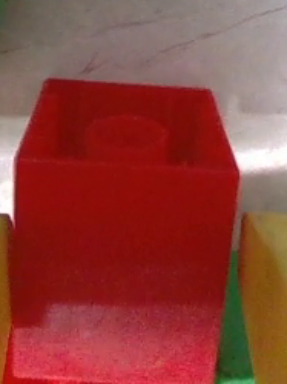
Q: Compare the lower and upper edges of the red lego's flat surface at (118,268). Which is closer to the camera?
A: the upper edge
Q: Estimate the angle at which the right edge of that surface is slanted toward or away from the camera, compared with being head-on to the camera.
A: 2 degrees toward the camera
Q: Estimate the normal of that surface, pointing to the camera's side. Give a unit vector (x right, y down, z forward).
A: (0.00, 0.50, -0.87)
